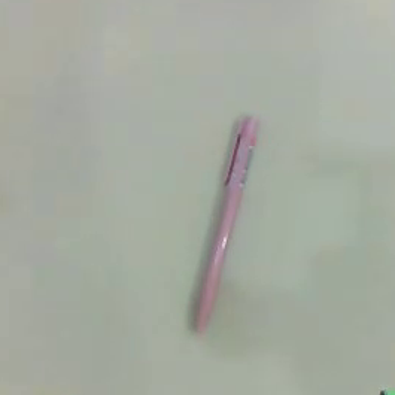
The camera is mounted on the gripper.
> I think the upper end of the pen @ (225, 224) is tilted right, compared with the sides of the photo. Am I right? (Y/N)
Y
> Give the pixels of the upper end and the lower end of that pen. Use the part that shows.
(251, 116) and (199, 332)
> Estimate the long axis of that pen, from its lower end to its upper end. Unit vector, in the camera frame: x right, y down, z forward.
x=0.23, y=-0.97, z=0.01
